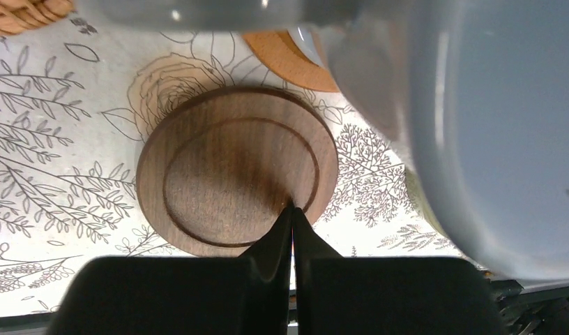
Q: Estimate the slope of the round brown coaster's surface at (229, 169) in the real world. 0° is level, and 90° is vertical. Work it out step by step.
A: Normal (right, down, forward): (0.22, 0.47, -0.85)
Up: (0.26, 0.50, -0.83)
Result: 3 degrees
